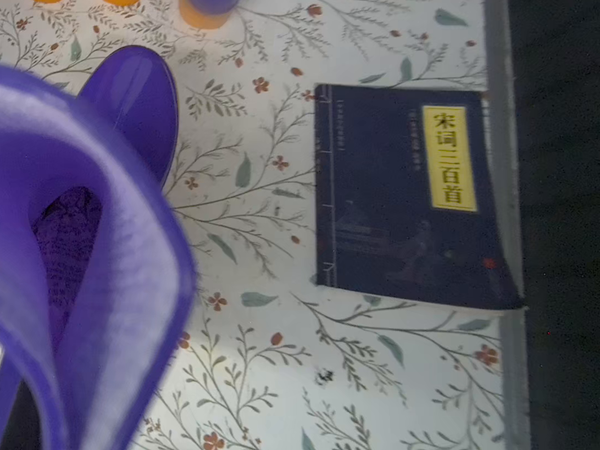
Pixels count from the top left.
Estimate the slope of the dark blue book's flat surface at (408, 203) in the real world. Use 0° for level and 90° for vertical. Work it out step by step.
Normal (right, down, forward): (0.35, -0.19, -0.92)
Up: (0.47, -0.17, -0.87)
Result: 8°
